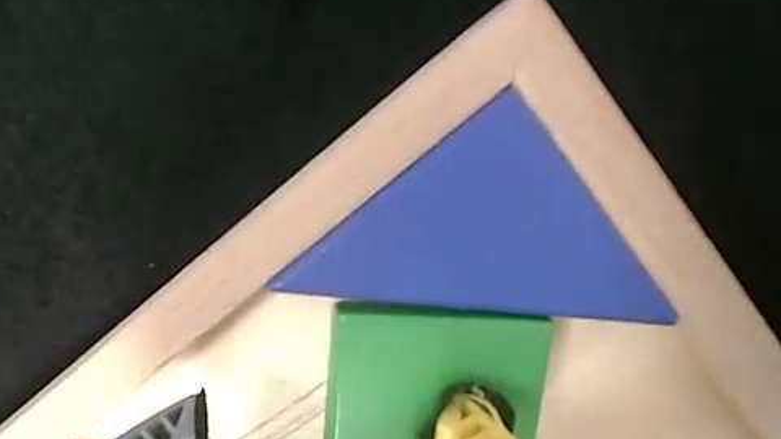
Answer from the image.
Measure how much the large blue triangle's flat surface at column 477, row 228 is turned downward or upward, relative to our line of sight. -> 15 degrees down.
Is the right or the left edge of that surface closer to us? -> Left.
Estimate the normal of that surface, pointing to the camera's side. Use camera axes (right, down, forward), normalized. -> [0.15, 0.24, -0.96]
